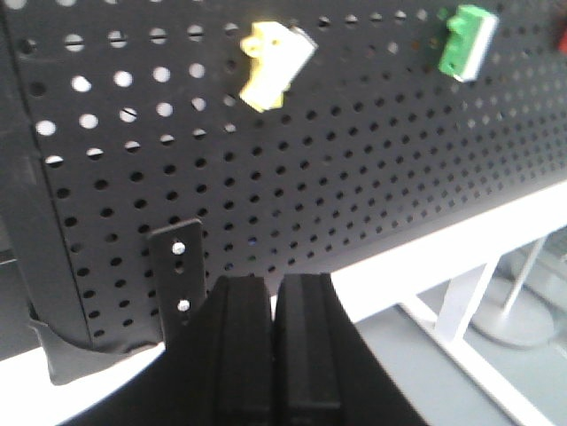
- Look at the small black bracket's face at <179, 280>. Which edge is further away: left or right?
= The right edge.
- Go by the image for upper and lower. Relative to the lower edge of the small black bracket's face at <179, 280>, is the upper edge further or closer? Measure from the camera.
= Closer.
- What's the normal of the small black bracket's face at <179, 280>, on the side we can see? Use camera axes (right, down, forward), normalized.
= [0.50, 0.54, -0.68]
